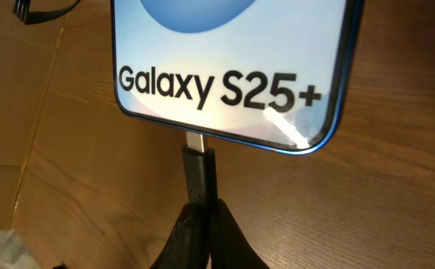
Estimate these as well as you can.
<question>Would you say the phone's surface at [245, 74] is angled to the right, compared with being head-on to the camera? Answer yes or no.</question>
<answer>no</answer>
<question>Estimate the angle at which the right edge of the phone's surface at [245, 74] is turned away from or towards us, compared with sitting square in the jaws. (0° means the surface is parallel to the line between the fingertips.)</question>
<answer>towards by 29 deg</answer>
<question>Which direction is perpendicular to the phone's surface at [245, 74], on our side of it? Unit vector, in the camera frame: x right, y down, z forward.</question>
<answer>(-0.42, 0.16, -0.89)</answer>
